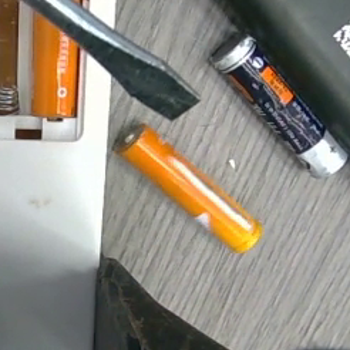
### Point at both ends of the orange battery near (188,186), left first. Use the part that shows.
(124,132) and (255,243)

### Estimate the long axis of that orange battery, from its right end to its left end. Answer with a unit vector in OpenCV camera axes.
(-0.71, -0.62, -0.33)

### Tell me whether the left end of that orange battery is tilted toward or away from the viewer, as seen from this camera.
toward

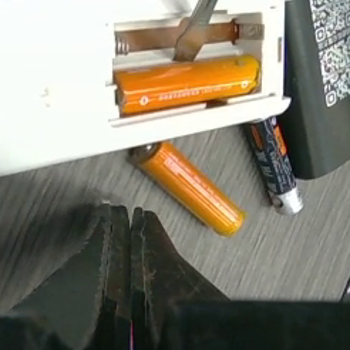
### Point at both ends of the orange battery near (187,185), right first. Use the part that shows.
(237,230) and (138,141)

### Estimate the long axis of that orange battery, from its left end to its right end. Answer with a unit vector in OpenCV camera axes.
(0.58, 0.52, 0.62)

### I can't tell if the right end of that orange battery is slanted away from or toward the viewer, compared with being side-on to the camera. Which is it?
away

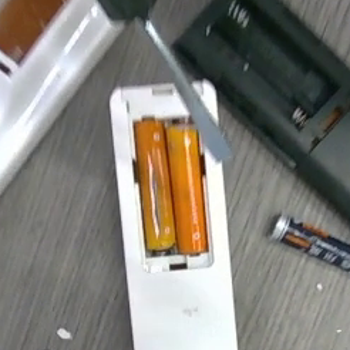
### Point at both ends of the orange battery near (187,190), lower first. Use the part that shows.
(193,254) and (181,123)

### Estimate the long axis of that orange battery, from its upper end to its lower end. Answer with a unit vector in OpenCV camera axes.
(0.09, 0.99, -0.06)

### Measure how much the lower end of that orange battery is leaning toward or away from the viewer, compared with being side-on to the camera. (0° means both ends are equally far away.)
2 degrees toward

